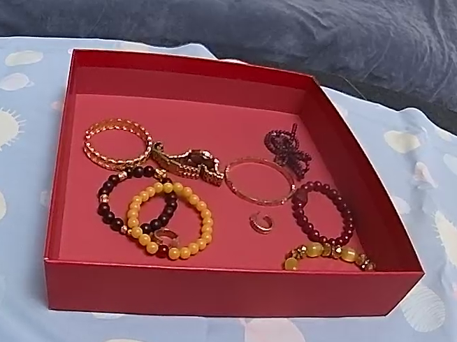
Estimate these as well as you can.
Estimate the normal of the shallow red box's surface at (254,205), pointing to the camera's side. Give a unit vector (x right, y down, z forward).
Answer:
(0.25, -0.74, -0.62)
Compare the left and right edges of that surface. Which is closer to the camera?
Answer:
left
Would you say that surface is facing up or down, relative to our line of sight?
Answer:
up
